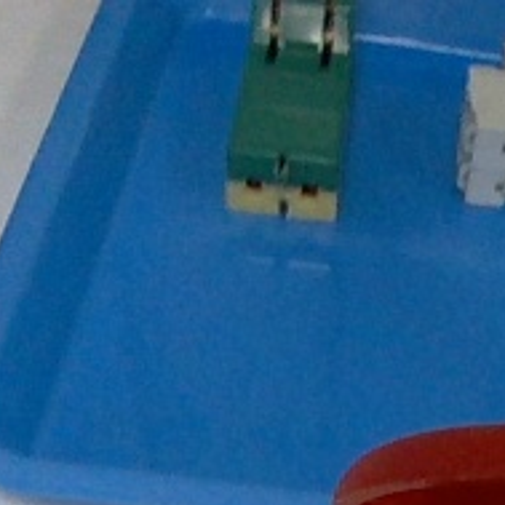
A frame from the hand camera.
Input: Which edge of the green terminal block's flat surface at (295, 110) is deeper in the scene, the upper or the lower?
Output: upper
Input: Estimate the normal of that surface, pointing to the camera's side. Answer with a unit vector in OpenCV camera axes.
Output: [-0.02, -0.73, -0.68]
